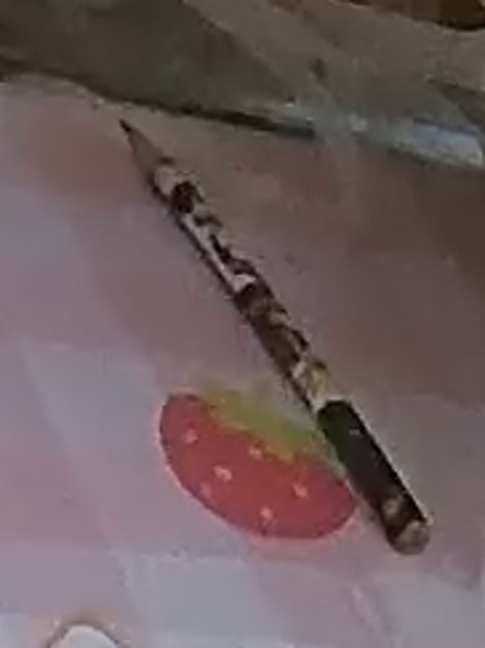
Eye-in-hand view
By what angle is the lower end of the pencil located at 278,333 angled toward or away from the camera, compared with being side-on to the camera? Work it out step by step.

Ends: lower 418,551; upper 124,125
Axis, upper to lower (right, down, forward): [0.42, 0.59, -0.69]
Result: Toward by 44 degrees.

